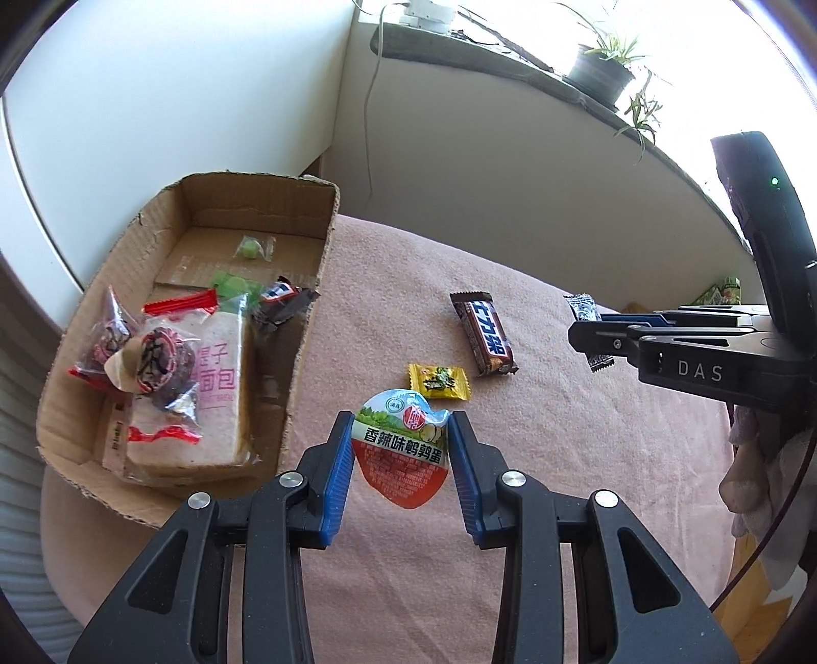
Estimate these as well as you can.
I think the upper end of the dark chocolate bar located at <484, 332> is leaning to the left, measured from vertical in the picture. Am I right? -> Yes.
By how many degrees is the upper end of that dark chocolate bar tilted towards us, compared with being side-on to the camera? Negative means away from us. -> -26
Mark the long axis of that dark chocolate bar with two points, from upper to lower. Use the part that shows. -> <466, 286> and <502, 378>
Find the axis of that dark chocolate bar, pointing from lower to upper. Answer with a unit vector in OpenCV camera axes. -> (-0.22, -0.84, 0.49)
